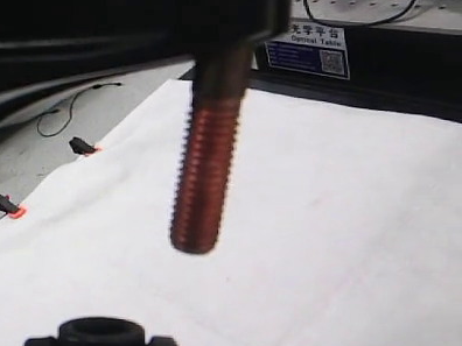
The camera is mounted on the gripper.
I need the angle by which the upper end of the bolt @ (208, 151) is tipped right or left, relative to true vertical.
28° right.
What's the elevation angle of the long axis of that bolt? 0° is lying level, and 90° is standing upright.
59°.
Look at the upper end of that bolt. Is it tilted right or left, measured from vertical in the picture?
Right.
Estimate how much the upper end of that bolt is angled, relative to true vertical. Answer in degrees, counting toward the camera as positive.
-16
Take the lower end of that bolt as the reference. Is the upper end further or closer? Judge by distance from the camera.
Closer.
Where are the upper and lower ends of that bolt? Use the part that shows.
(227, 43) and (191, 253)
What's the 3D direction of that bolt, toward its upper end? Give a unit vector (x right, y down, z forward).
(0.17, -0.93, -0.32)
